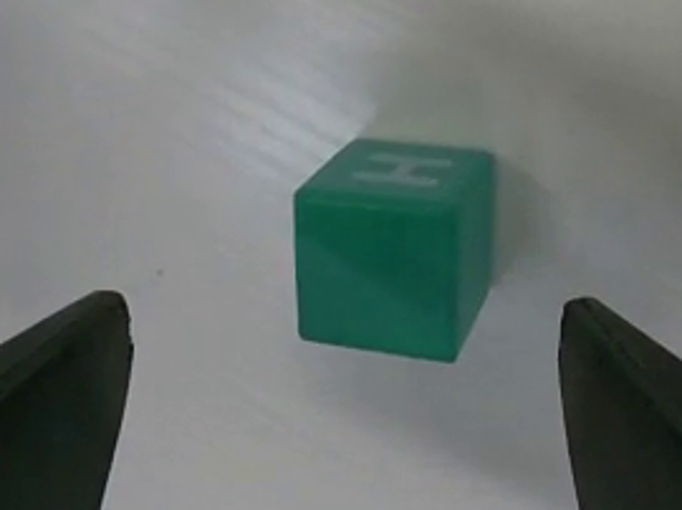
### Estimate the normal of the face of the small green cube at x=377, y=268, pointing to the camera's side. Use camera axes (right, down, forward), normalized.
x=-0.32, y=0.40, z=-0.86

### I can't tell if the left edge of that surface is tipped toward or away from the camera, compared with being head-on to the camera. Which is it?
Away.

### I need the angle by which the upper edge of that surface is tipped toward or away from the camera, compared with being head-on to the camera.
26 degrees toward.

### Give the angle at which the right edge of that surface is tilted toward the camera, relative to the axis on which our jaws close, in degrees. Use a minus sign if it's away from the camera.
16

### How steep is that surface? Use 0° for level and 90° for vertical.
2 degrees.

